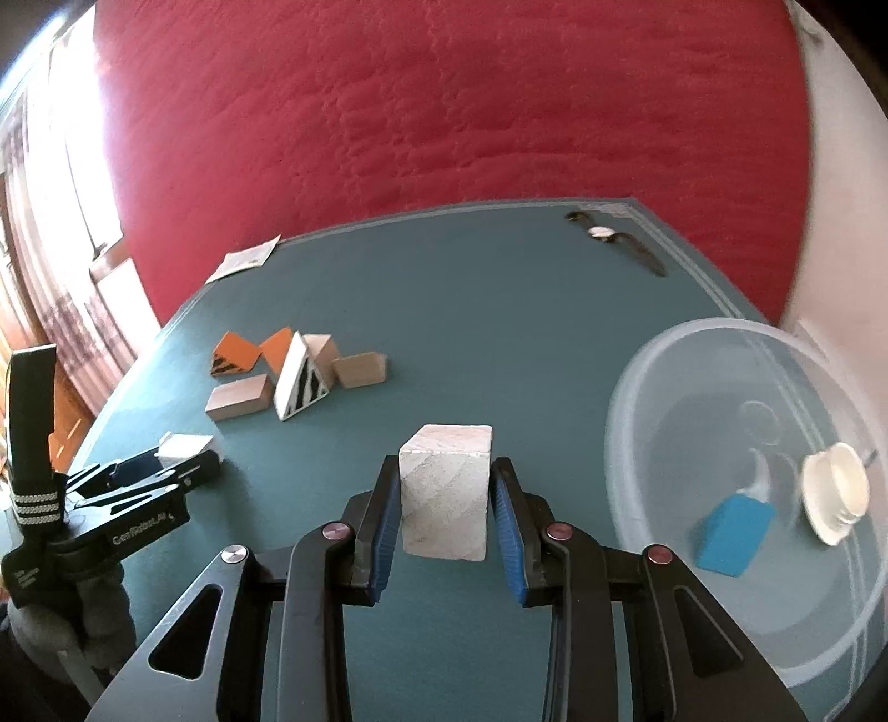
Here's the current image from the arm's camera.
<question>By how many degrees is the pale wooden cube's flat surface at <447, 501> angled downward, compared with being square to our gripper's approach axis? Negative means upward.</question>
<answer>-11</answer>
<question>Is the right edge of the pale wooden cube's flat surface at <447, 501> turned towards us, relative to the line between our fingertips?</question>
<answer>Yes.</answer>
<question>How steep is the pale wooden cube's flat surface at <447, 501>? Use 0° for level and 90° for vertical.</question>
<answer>49°.</answer>
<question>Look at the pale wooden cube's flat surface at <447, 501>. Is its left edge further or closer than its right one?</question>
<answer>Further.</answer>
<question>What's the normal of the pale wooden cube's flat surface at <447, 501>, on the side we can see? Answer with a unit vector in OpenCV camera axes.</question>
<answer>x=-0.18, y=0.01, z=-0.98</answer>
